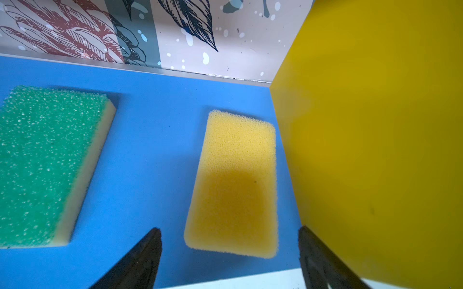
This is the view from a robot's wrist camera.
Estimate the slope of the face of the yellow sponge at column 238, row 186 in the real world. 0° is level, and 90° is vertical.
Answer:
4°
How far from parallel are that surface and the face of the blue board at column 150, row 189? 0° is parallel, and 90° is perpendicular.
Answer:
4°
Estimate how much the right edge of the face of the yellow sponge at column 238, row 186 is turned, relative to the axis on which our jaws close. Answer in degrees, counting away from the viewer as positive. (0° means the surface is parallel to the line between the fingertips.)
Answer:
14
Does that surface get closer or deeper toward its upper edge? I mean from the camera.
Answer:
deeper
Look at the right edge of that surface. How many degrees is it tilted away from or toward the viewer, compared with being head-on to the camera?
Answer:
away from the viewer by 18°
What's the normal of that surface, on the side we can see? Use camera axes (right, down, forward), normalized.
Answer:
(0.26, -0.40, -0.88)
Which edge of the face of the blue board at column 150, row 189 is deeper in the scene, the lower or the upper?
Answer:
the upper edge
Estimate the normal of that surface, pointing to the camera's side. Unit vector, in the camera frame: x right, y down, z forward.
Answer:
(0.21, -0.45, -0.87)
